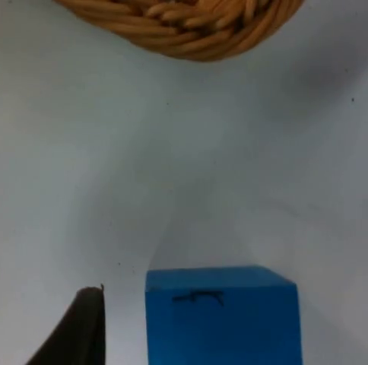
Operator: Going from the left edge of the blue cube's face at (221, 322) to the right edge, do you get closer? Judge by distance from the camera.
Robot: no
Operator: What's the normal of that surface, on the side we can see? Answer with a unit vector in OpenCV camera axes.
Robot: x=0.08, y=-0.13, z=-0.99
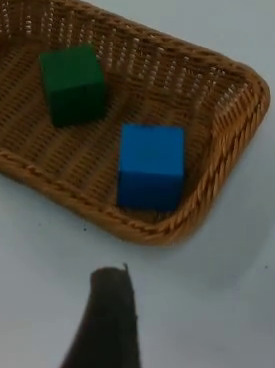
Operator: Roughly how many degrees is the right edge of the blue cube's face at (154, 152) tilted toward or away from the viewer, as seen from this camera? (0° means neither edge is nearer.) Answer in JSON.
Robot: {"direction": "away", "degrees": 5}
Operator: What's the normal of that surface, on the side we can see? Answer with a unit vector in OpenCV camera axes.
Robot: x=0.05, y=-0.57, z=-0.82
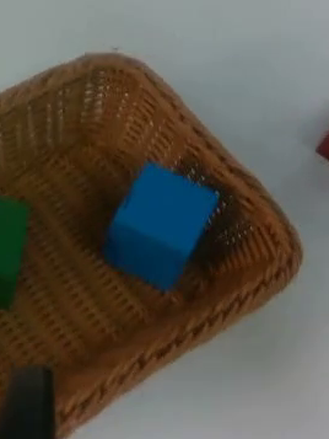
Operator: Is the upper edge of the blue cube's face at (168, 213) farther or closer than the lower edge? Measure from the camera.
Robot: farther
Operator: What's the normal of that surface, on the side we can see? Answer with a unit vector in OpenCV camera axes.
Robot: x=0.23, y=-0.50, z=-0.83
